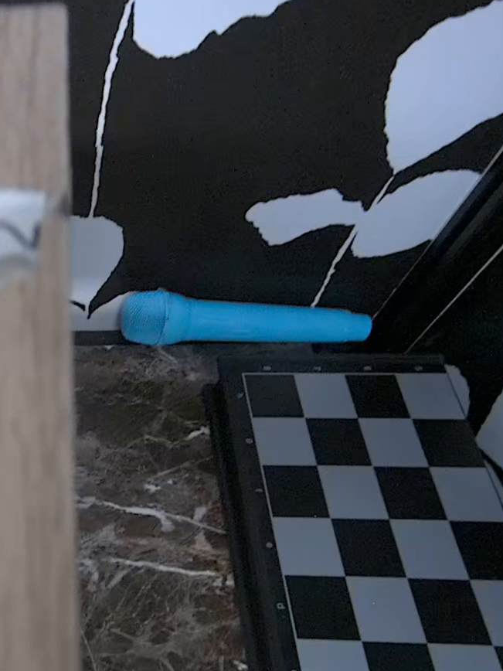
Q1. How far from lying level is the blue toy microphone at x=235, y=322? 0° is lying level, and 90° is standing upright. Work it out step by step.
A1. Ends: left x=120, y=318; right x=371, y=327
Axis, right to left (right, down, forward): x=-0.87, y=-0.07, z=-0.49
Up: x=0.30, y=-0.64, z=-0.71
Result: 7°

